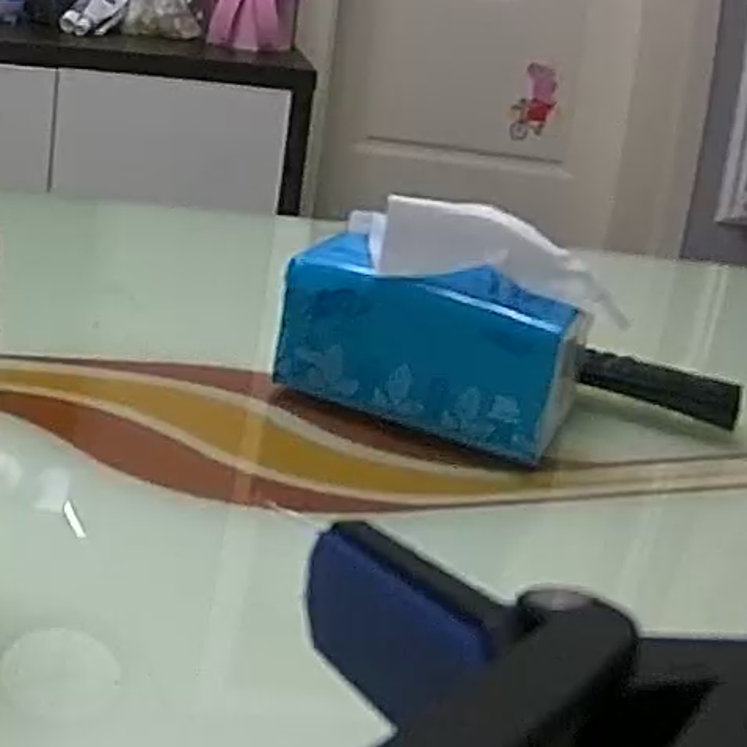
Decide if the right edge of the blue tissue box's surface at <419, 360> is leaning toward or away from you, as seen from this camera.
Toward me
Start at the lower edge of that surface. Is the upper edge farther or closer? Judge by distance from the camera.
Closer
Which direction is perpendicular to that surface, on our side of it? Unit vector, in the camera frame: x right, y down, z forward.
(-0.24, 0.22, -0.94)
